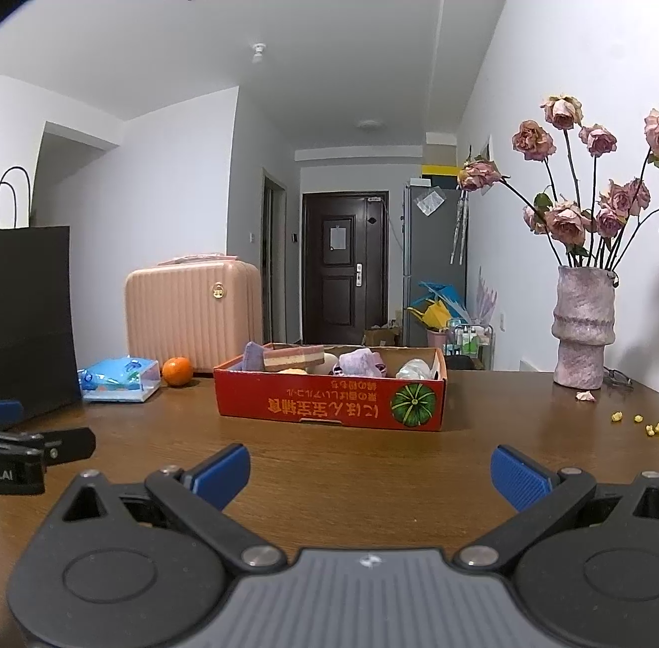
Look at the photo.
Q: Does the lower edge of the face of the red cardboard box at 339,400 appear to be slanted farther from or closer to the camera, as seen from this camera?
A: Farther
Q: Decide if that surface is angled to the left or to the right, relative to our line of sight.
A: Left
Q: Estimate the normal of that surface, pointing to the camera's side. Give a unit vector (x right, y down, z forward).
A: [-0.25, 0.16, -0.96]
